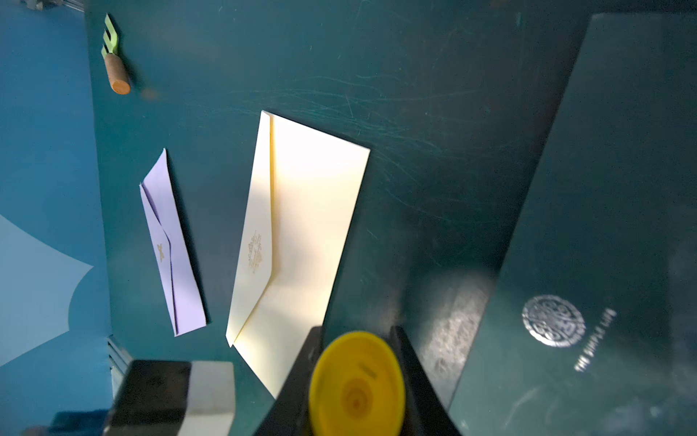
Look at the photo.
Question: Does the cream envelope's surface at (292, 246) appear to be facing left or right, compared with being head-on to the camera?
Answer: left

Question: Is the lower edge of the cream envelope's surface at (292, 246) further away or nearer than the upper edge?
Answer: further away

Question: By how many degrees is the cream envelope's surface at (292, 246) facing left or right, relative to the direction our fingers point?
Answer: 36° left

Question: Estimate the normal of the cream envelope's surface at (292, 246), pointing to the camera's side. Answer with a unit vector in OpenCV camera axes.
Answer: x=-0.56, y=0.11, z=-0.82

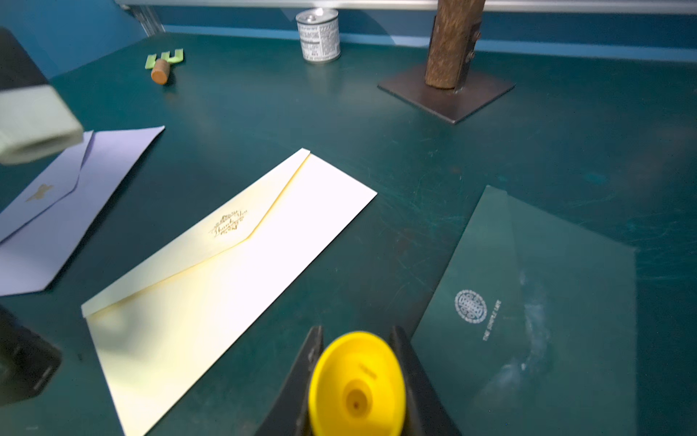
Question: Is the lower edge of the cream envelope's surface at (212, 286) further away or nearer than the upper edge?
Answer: nearer

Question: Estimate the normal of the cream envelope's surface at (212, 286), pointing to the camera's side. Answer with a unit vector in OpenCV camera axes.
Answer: x=-0.04, y=-0.63, z=-0.78

